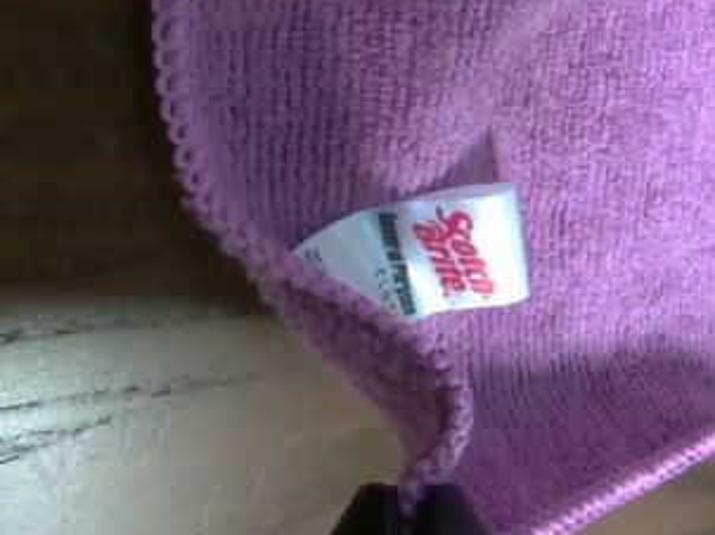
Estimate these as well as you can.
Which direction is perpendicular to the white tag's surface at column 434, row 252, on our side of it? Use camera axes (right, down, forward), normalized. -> [0.39, 0.39, -0.83]
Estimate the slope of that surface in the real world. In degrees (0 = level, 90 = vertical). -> 3 deg
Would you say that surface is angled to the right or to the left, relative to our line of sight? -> To the right
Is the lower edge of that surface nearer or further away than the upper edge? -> Further away
